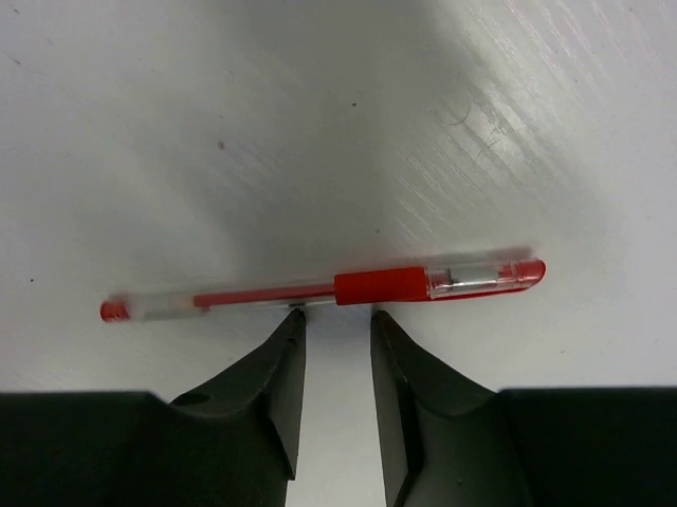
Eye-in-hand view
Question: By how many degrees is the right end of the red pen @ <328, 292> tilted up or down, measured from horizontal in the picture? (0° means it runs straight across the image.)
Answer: 5 degrees up.

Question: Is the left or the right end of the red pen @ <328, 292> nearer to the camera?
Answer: The right end.

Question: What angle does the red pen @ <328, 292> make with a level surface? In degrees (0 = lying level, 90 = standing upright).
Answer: 3 degrees.

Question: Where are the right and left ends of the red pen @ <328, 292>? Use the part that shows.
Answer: <546, 273> and <100, 310>

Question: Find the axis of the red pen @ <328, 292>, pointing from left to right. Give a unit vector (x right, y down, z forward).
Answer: x=0.98, y=-0.10, z=-0.17

